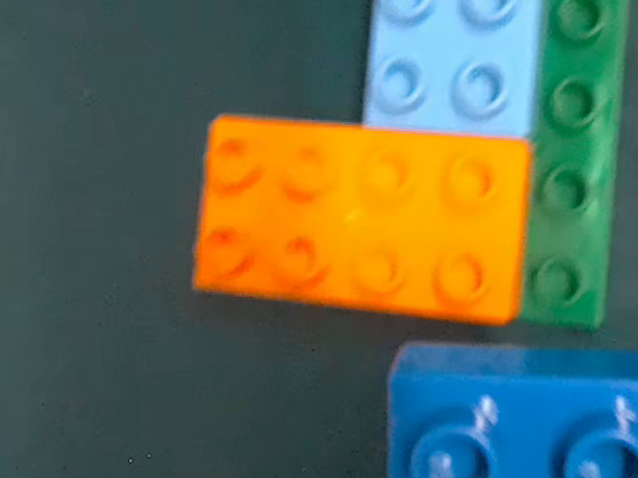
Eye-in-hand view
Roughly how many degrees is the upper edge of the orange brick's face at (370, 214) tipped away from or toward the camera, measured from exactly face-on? 0 degrees
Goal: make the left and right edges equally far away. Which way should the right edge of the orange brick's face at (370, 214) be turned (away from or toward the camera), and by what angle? Turn it away from the camera by 21 degrees
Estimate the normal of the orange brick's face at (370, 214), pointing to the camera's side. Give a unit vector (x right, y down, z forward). (-0.42, 0.02, -0.91)
